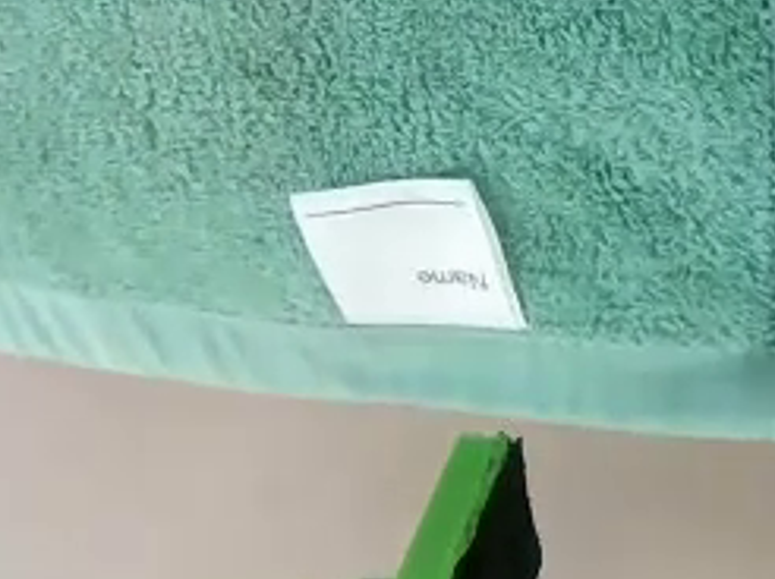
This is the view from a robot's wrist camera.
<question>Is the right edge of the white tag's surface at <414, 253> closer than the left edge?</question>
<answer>Yes.</answer>
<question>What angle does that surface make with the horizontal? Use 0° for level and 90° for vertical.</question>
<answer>0 degrees.</answer>
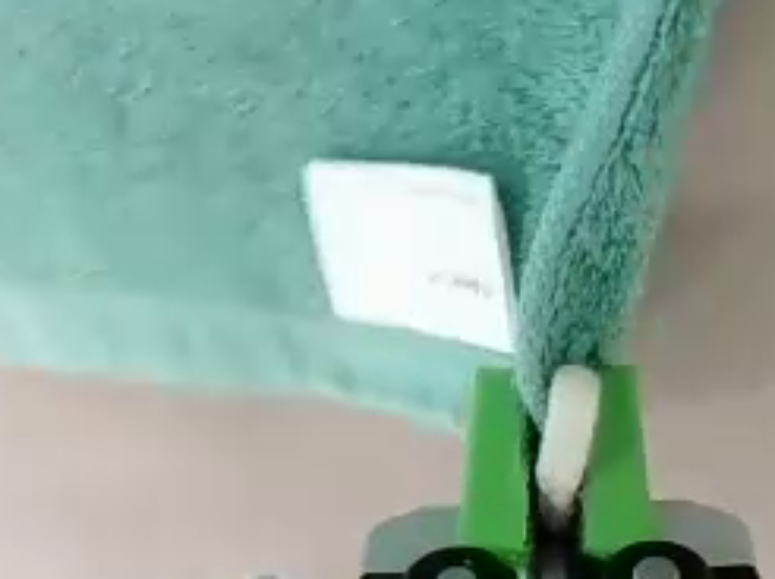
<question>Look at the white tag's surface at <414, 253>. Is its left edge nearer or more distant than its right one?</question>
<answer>More distant.</answer>
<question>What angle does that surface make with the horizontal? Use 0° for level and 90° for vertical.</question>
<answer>6 degrees.</answer>
